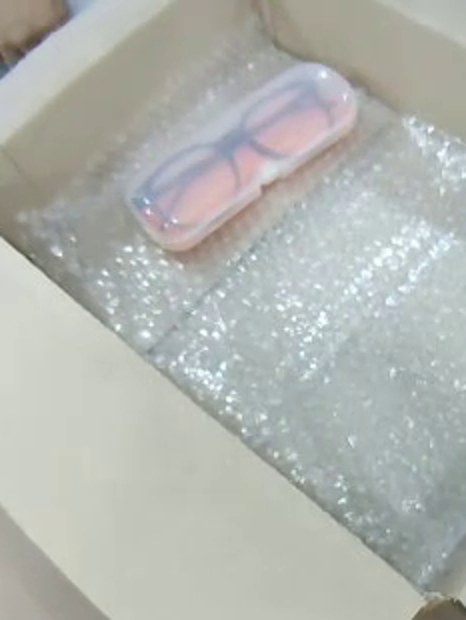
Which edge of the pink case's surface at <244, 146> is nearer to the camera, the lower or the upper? lower
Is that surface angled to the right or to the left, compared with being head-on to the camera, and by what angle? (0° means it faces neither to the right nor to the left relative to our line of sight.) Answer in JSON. {"direction": "left", "degrees": 3}
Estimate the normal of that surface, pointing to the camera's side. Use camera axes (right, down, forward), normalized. (-0.07, -0.33, -0.94)
